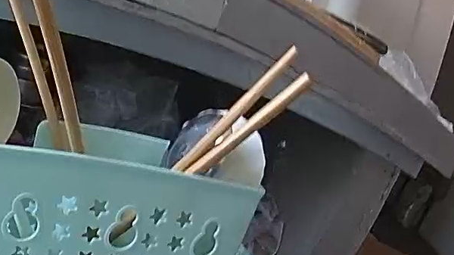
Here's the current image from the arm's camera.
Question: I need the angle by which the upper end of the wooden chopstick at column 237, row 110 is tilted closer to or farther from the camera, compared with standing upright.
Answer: 3° farther

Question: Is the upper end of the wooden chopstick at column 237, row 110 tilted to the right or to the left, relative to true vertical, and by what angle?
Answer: 20° right

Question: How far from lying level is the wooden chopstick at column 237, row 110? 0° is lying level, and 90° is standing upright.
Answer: 69°

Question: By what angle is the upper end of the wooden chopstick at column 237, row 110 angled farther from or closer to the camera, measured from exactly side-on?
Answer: 4° closer

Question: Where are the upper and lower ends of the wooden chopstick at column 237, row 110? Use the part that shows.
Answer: column 296, row 47 and column 176, row 172

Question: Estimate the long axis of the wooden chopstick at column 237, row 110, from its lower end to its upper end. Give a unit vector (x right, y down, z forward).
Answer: x=0.71, y=-0.69, z=-0.12

